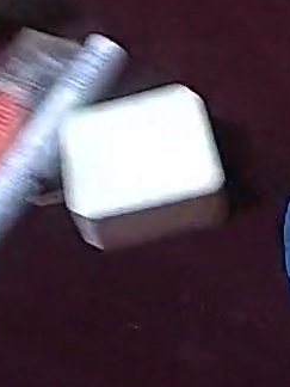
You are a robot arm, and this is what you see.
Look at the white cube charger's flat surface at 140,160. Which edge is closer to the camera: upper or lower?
The lower edge.
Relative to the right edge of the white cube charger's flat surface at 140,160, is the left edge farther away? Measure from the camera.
Yes.
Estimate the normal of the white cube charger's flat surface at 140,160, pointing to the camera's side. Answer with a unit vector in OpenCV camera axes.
[-0.19, -0.51, -0.84]
